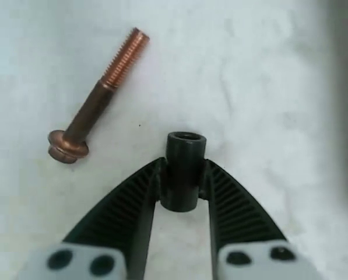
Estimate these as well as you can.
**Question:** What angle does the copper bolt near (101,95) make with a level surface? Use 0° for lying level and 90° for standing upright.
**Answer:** 4°

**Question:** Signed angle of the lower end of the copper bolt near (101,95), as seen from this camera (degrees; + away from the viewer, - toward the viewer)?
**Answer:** 19

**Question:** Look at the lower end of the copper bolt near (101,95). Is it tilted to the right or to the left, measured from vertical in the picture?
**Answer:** Left

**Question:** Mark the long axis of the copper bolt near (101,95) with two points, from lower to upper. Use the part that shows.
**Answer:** (59,161) and (142,31)

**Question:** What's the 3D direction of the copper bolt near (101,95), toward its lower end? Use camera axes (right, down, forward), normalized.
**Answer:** (-0.58, 0.76, 0.28)

